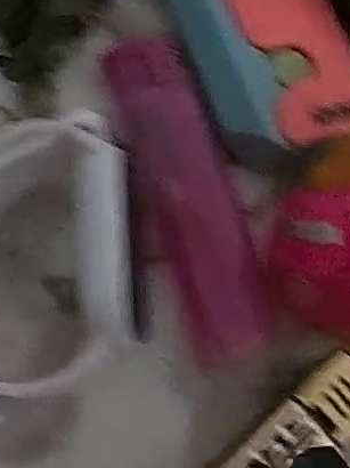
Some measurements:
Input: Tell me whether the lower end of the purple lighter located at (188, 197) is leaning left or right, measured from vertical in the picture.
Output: right
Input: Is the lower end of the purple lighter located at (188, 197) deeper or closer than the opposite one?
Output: closer
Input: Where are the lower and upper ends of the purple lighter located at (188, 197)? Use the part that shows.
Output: (241, 360) and (129, 38)
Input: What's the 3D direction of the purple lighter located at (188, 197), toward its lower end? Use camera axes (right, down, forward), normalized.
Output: [0.30, 0.92, -0.24]
